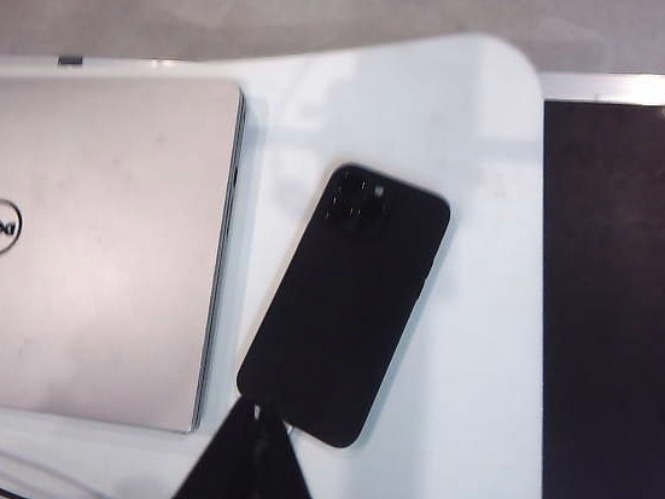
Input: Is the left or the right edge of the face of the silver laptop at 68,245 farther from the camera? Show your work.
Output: Normal (right, down, forward): [-0.14, -0.19, -0.97]
Result: the left edge
